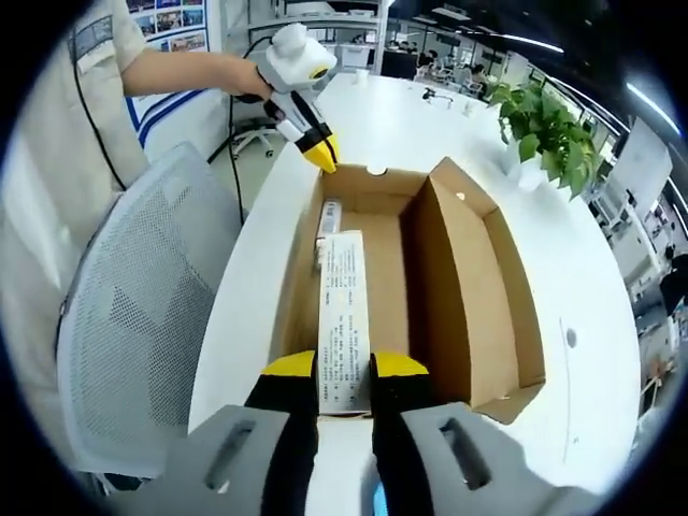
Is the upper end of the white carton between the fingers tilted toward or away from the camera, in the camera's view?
away
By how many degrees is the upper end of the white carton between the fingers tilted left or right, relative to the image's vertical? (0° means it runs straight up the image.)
0°
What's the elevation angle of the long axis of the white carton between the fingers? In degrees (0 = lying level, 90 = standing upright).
2°
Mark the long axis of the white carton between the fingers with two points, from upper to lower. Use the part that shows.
(343,231) and (344,414)
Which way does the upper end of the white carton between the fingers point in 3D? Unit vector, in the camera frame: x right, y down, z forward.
[0.00, -0.84, 0.54]
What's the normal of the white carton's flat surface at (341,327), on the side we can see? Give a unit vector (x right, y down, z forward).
[0.00, -0.54, -0.84]
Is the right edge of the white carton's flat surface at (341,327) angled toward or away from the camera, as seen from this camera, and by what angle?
toward by 1°
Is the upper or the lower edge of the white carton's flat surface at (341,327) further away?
upper
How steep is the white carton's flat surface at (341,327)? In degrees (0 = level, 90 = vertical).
3°
